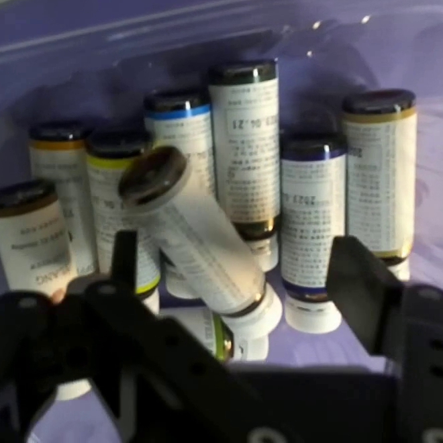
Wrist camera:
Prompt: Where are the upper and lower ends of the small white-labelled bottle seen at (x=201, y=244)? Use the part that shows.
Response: (x=137, y=159) and (x=269, y=333)

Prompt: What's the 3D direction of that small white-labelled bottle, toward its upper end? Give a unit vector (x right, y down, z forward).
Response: (-0.49, -0.70, -0.51)

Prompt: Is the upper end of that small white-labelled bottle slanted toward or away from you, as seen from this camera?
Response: Toward me

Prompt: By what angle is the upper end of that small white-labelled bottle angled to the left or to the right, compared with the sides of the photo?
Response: 37° to the left

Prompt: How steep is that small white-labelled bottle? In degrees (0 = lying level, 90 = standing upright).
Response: 9°

